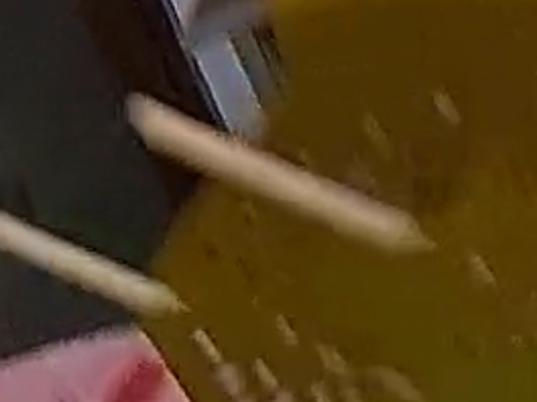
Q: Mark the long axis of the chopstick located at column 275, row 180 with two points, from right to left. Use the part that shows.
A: column 429, row 247 and column 124, row 109
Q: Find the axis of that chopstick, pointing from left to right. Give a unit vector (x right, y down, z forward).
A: (0.90, 0.36, 0.23)
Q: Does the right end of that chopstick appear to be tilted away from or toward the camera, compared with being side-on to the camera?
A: away
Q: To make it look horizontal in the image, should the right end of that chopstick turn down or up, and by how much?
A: turn it up by 24°
